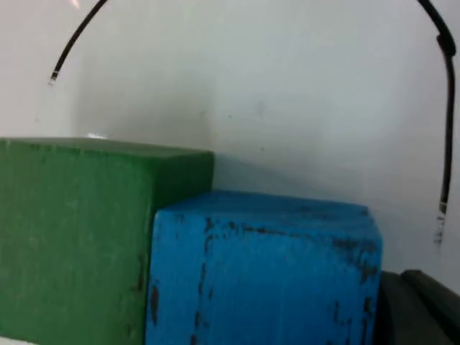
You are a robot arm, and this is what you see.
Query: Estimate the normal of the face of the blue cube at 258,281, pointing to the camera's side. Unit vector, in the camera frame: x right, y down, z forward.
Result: x=-0.24, y=0.01, z=-0.97
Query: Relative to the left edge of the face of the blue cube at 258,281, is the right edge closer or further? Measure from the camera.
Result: closer
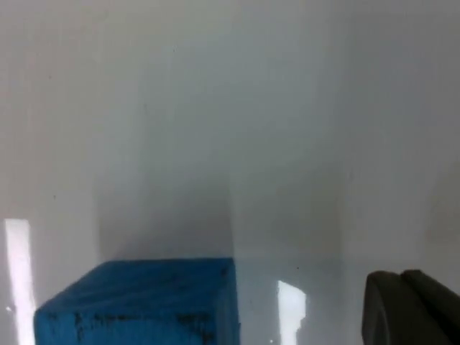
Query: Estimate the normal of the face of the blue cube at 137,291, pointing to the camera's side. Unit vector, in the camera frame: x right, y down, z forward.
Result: x=-0.05, y=-1.00, z=-0.07
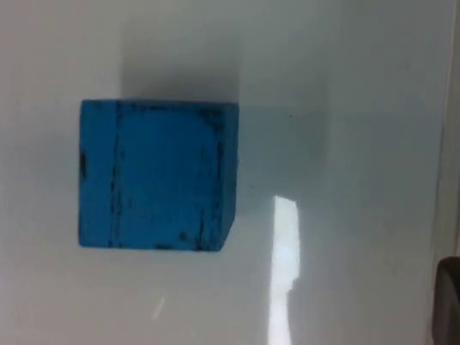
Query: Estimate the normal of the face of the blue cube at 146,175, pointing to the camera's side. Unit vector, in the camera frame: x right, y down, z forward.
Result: x=-0.11, y=0.10, z=-0.99
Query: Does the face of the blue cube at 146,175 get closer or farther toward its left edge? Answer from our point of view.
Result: farther
